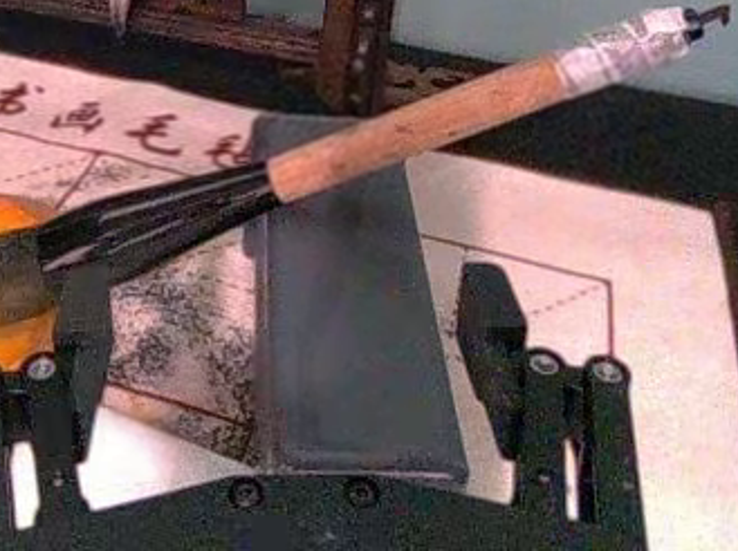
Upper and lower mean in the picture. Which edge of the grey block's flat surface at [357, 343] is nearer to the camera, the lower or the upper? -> lower
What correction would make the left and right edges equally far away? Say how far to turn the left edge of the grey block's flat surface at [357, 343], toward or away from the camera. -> turn it away from the camera by 6 degrees
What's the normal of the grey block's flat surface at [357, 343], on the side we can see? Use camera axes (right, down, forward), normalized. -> x=0.08, y=-0.71, z=-0.69
